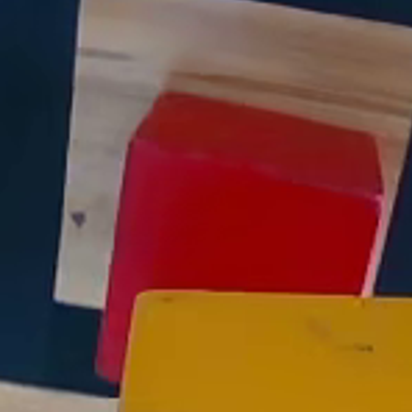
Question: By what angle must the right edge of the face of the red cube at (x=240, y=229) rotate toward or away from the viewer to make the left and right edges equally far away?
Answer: turn it 5° away from the viewer

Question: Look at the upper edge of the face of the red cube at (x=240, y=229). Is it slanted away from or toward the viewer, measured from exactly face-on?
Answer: toward

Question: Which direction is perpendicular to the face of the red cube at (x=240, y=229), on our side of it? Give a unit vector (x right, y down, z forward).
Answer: (-0.12, 0.29, -0.95)

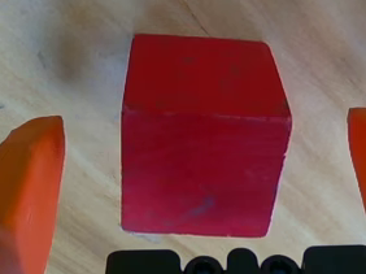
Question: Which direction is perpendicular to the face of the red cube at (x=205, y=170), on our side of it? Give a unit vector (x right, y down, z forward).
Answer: (0.01, 0.59, -0.81)

